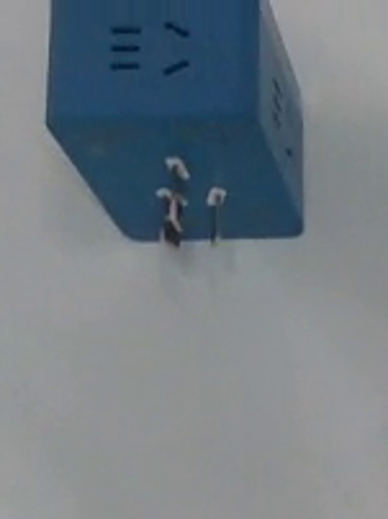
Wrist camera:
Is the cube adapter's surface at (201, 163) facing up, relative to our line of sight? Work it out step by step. Normal (right, down, forward): x=-0.07, y=0.80, z=-0.59
Result: Nope.
